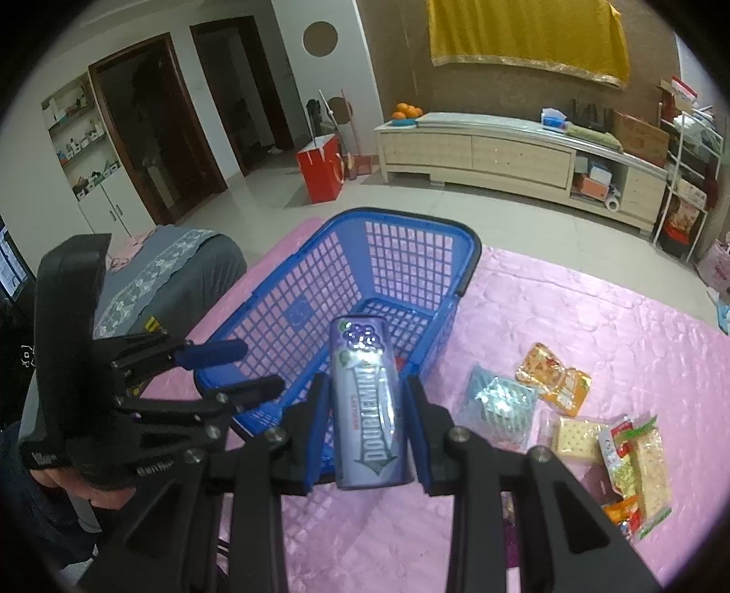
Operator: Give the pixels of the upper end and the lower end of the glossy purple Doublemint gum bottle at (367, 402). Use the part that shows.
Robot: (355, 314) and (379, 488)
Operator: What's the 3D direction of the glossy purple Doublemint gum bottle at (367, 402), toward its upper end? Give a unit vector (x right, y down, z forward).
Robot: [-0.12, -0.77, 0.63]
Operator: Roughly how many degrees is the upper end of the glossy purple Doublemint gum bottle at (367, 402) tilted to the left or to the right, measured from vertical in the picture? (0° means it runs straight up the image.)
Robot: Left by 8°.
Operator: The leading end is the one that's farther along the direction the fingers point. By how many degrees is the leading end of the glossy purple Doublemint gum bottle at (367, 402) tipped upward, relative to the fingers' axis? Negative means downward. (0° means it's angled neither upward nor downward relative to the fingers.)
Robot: 39
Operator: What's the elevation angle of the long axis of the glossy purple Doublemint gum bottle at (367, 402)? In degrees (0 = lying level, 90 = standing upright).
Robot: 7°.
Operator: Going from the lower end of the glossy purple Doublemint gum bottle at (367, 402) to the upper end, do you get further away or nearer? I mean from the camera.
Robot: Further away.
